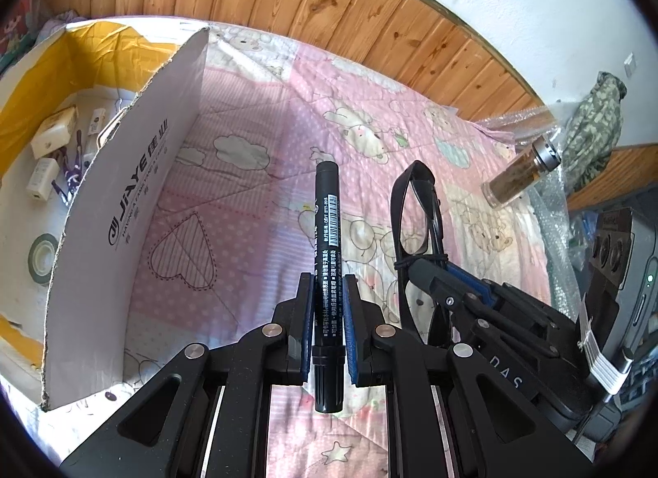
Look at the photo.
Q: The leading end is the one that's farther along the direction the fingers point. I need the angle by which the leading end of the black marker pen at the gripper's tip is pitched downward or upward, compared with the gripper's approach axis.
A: upward by 48°
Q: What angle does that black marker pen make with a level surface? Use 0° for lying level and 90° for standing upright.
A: 3°
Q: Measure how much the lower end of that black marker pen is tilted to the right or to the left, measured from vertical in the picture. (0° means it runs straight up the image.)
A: 0°
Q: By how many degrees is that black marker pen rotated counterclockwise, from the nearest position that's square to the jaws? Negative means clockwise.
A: 0
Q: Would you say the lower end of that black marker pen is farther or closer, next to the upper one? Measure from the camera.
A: closer
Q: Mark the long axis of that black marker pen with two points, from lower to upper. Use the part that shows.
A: (328, 413) and (328, 161)
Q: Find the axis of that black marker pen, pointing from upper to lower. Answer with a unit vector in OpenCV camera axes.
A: (0.00, 0.93, -0.36)
